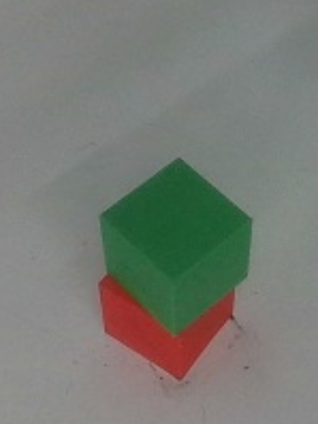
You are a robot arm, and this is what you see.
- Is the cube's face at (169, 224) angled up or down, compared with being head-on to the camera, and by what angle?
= 30 deg up
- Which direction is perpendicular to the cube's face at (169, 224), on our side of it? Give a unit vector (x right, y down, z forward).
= x=0.07, y=-0.50, z=-0.86
